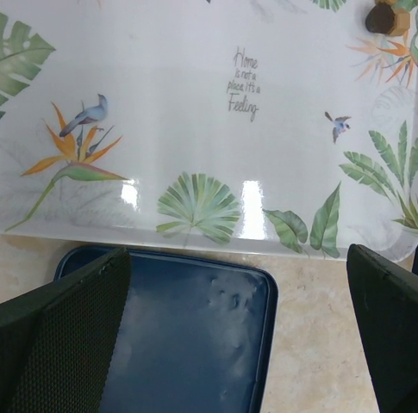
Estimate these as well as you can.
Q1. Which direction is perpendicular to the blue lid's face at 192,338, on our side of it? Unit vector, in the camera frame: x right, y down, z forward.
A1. x=0.27, y=-0.01, z=-0.96

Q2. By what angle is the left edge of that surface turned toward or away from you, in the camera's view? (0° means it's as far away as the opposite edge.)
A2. Toward by 14°

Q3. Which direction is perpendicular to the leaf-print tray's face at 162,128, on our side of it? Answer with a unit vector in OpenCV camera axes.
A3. x=0.28, y=0.00, z=-0.96

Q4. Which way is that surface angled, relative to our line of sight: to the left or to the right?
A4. Right

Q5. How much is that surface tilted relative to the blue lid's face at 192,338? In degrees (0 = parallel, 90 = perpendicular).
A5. 0°

